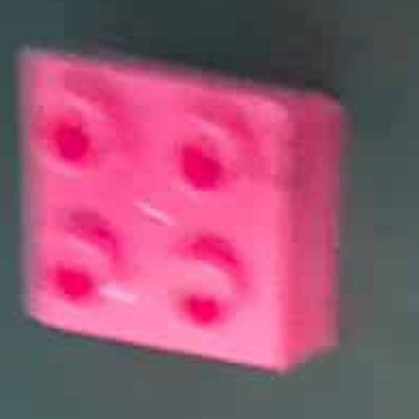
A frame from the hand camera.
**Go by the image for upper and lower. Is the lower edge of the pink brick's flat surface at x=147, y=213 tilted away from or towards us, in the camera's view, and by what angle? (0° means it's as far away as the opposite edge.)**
away by 5°

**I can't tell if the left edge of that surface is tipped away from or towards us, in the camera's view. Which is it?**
away

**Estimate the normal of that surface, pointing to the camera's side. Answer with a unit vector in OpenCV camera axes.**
x=-0.42, y=0.07, z=-0.90

